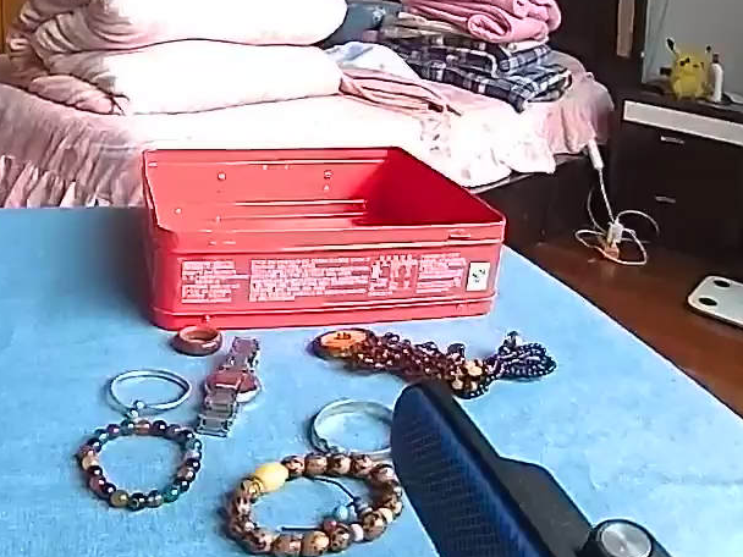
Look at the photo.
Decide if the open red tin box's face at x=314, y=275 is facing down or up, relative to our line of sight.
Down
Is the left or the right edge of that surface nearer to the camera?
Left
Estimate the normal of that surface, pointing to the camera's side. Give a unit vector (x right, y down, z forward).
x=0.32, y=0.36, z=-0.88
